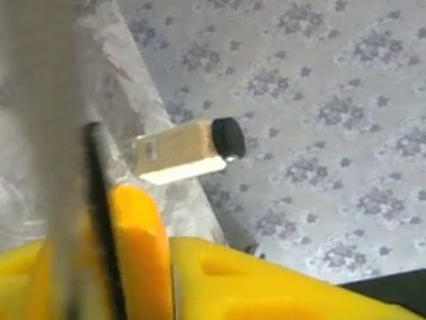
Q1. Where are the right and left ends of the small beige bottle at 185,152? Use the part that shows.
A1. 244,137 and 128,166

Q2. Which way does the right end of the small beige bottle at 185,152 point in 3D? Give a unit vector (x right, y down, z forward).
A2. [0.87, -0.22, -0.45]

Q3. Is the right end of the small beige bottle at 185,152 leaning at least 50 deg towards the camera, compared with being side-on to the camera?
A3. No

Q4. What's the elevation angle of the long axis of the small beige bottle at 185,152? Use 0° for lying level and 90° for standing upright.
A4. 89 deg

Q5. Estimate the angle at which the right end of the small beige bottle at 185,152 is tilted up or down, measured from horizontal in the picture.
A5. Up by 14 deg

